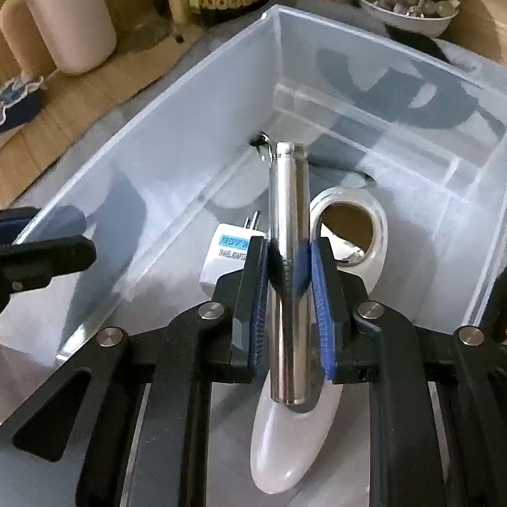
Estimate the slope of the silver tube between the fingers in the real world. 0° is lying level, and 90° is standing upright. 20 deg
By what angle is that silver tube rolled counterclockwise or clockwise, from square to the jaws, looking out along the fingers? 1 deg clockwise
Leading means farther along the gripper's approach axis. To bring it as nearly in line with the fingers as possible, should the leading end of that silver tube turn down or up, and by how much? turn it 60 deg down
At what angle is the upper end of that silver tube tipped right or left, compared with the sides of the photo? 1 deg right
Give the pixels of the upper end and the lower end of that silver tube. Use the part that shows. (291, 142) and (285, 404)
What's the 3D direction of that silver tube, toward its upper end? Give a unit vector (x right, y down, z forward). [0.03, -1.00, 0.00]
